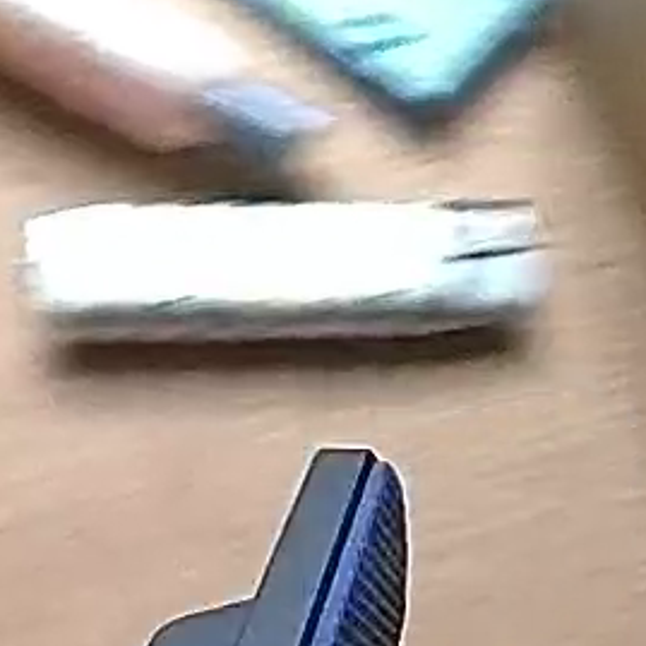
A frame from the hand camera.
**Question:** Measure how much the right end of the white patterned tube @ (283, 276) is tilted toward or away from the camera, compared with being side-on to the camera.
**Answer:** 7 degrees away.

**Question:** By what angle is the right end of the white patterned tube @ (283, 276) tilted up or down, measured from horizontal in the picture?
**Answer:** 0 degrees.

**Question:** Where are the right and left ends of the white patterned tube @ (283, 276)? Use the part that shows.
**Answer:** (546, 273) and (20, 276)

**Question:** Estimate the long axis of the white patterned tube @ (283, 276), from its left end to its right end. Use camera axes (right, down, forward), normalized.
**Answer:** x=0.99, y=-0.02, z=0.15

